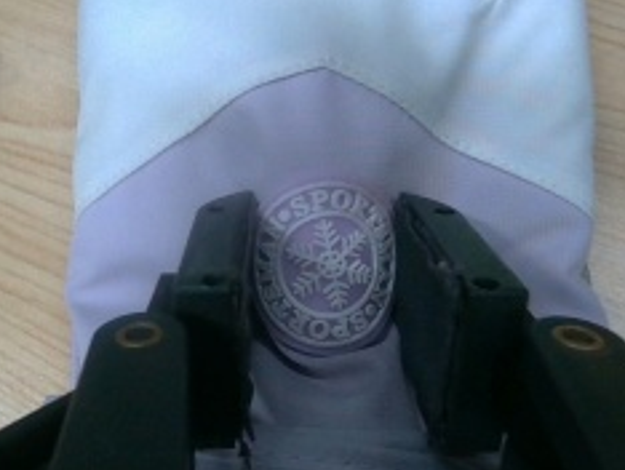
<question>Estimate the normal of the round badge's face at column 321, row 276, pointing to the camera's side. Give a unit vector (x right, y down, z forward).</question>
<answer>x=0.05, y=-0.16, z=-0.99</answer>
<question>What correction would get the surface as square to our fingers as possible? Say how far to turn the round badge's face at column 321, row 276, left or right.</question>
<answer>turn it 2 degrees right</answer>
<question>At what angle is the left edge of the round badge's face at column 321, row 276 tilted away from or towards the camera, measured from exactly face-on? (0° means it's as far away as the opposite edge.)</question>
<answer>4 degrees towards</answer>
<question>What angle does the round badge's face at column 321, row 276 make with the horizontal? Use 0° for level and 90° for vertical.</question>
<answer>10 degrees</answer>
